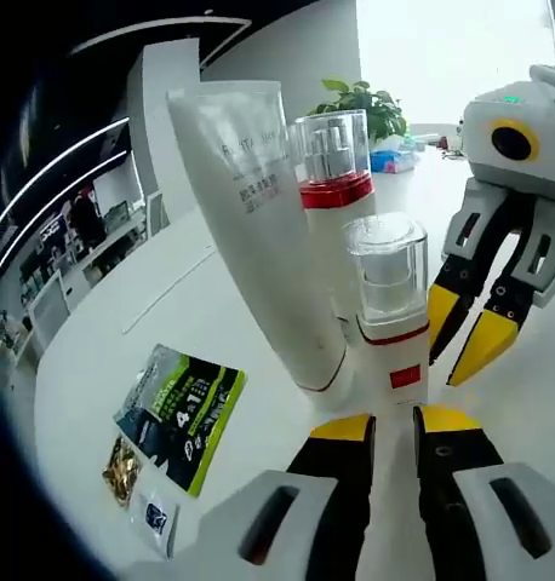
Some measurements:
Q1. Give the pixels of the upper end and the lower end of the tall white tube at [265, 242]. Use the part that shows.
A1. [228, 69] and [340, 409]

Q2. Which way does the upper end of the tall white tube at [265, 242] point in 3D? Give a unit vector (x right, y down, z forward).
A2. x=-0.35, y=-0.81, z=-0.47

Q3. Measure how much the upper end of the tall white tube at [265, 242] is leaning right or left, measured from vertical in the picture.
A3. Left by 18 degrees.

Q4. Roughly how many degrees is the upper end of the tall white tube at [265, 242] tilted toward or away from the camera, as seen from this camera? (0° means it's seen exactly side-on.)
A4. Toward by 30 degrees.

